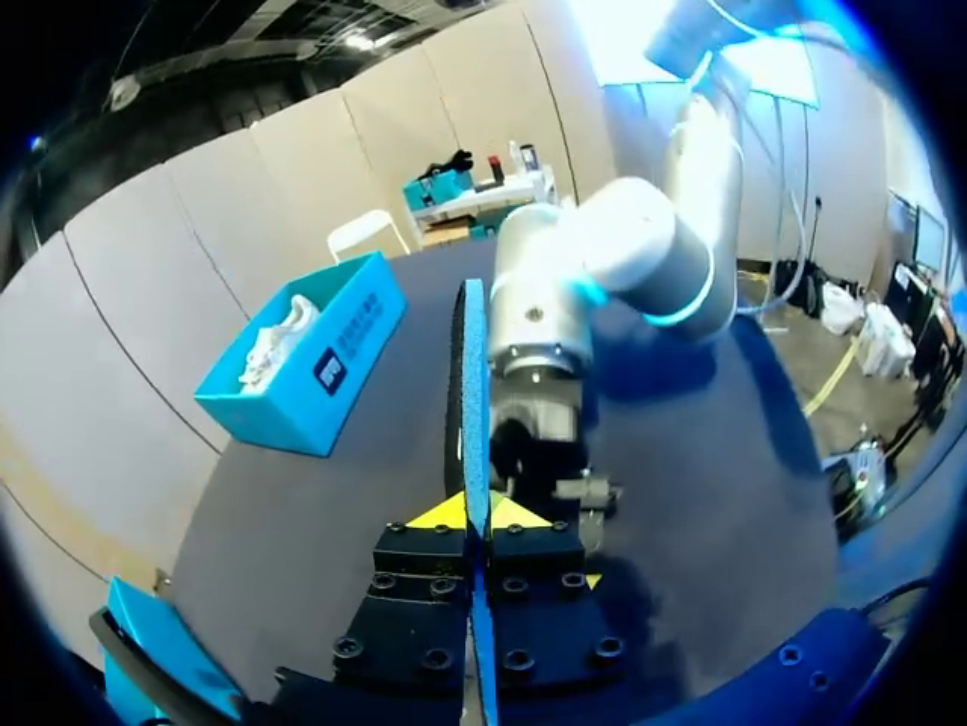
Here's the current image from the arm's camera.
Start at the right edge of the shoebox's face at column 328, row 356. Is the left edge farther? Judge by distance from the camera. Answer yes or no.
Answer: No.
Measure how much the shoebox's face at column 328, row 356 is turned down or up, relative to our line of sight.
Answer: 7 degrees up.
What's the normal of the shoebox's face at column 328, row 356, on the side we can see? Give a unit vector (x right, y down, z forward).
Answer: [0.94, -0.07, -0.32]
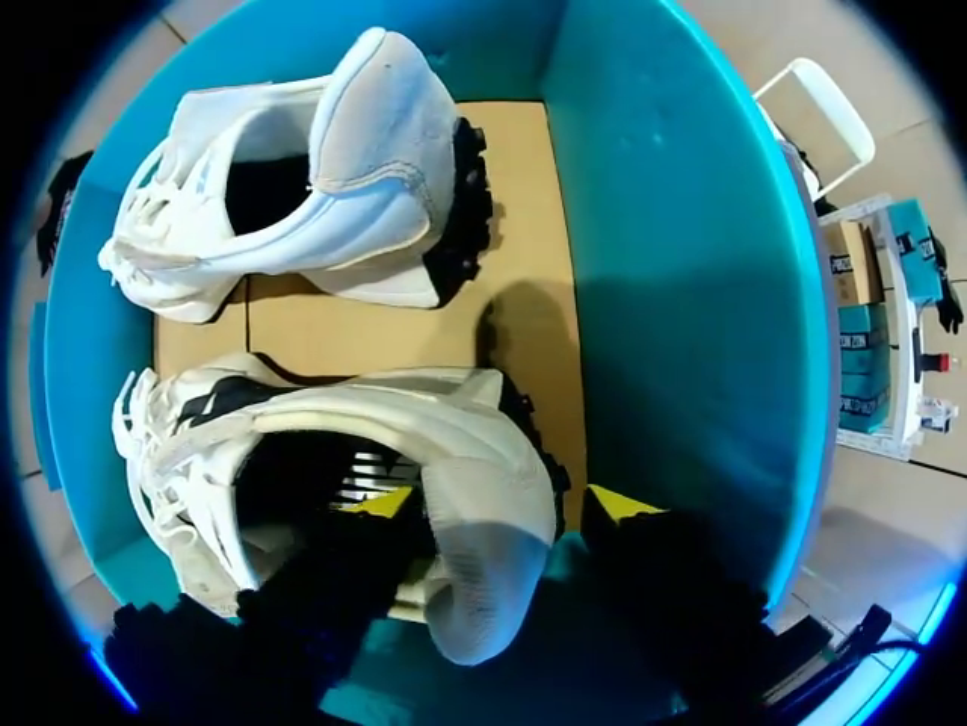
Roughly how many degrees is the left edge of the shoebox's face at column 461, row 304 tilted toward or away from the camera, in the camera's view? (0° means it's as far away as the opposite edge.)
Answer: 5 degrees away from the camera.
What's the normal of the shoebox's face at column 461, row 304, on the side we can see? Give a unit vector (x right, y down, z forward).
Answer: [-0.01, 0.02, -1.00]
